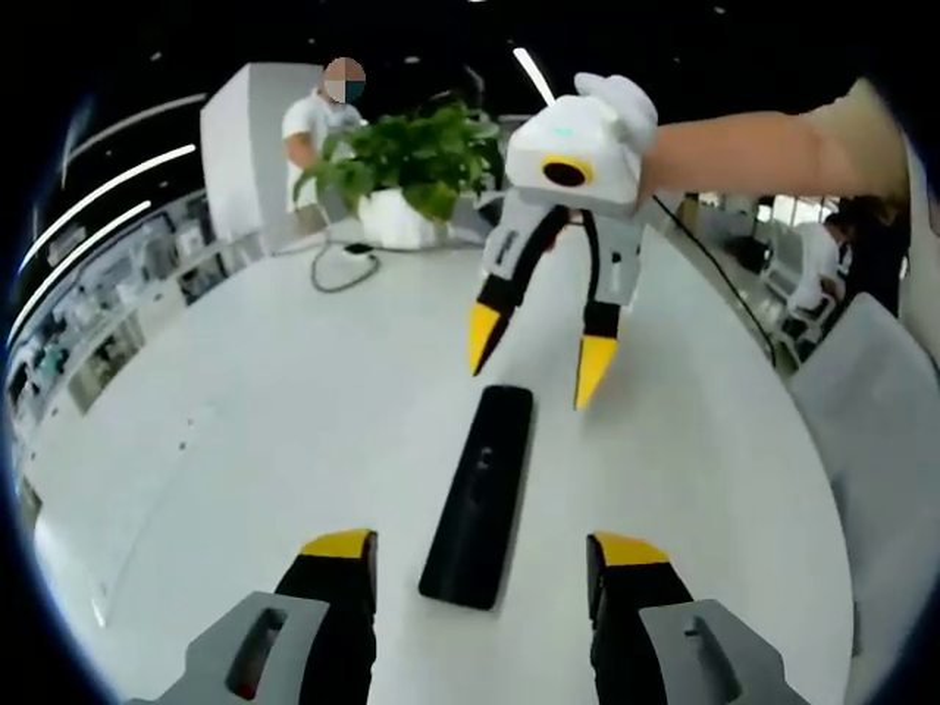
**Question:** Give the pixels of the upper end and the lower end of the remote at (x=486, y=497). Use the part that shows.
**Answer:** (x=512, y=385) and (x=458, y=606)

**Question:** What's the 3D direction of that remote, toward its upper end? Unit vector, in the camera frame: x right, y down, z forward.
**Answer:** [0.25, -0.58, 0.77]

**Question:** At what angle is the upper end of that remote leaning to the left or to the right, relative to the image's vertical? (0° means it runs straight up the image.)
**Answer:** Right by 14 degrees

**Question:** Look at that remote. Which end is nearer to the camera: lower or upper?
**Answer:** Lower

